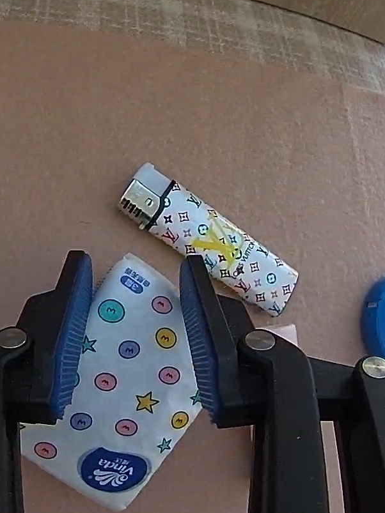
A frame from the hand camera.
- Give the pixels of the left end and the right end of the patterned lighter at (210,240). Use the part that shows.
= (130,180) and (290,300)
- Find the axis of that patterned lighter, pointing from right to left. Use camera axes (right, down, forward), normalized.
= x=-0.79, y=-0.59, z=-0.18
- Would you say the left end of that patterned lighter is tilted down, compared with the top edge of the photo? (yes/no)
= No.
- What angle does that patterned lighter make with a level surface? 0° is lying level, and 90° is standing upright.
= 0°.
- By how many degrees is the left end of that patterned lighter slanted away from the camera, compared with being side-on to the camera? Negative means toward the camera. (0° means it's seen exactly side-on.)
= -12
